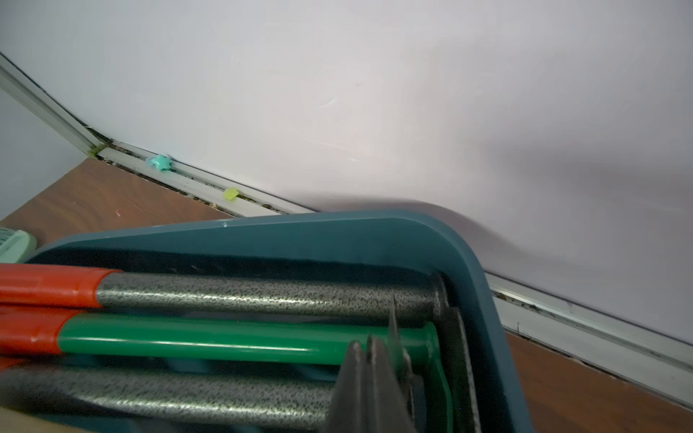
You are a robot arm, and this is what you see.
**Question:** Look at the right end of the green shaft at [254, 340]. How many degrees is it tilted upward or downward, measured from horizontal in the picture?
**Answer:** 1° down.

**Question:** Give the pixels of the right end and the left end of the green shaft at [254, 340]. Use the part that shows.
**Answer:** [387, 344] and [57, 337]

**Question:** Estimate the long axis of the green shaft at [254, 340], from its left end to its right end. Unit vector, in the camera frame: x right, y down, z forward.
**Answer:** [1.00, 0.03, -0.04]

